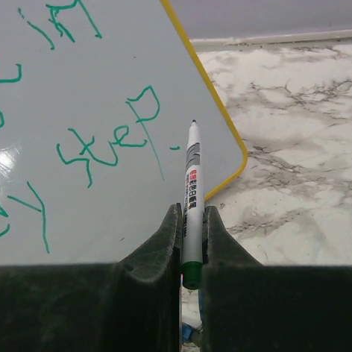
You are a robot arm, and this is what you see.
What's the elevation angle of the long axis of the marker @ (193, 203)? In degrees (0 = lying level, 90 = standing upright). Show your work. Ends: upper (194, 120); lower (193, 289)
Axis, lower to upper (right, down, forward): x=0.06, y=-0.55, z=0.83
Up: x=-0.36, y=-0.49, z=-0.79
Result: 24 degrees
